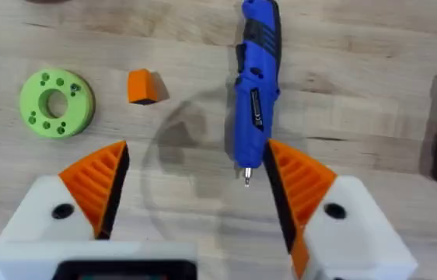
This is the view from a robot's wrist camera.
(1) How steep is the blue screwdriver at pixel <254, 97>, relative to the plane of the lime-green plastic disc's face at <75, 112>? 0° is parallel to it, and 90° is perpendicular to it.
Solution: 3°.
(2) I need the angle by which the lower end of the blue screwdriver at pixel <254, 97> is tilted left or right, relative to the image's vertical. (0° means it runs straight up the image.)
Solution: 6° left.
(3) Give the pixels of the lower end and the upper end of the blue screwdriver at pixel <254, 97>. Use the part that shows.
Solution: <245, 186> and <265, 0>
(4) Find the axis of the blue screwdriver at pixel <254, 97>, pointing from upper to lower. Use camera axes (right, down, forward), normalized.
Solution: [-0.11, 0.99, 0.04]
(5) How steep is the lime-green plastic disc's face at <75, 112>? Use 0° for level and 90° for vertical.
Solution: 0°.
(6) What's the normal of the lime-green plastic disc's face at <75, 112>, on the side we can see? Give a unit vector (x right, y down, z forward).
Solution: [0.08, 0.09, -0.99]
